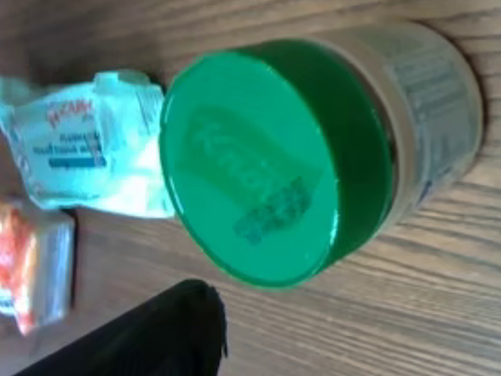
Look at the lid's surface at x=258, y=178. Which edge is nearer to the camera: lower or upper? the upper edge
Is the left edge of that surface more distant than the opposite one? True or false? true
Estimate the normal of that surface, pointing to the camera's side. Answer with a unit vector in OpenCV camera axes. [-0.72, 0.29, -0.63]
